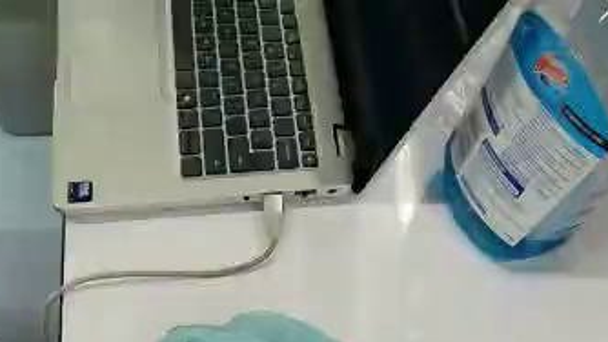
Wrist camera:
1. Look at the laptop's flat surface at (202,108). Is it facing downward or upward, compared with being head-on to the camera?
up
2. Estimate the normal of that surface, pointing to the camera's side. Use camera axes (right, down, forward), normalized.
(0.10, -0.70, -0.71)
